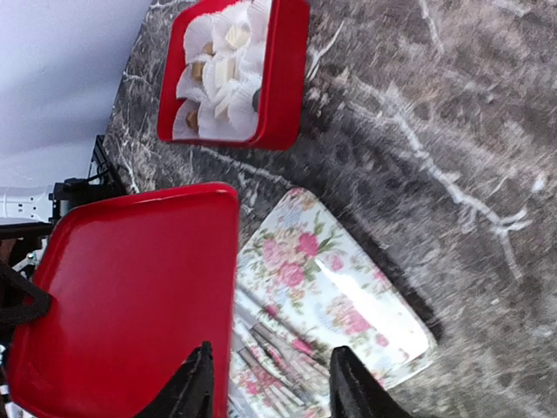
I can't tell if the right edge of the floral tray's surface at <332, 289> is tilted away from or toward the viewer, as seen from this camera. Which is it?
toward the viewer
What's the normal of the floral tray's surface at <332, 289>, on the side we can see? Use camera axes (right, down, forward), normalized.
x=-0.60, y=0.05, z=-0.80
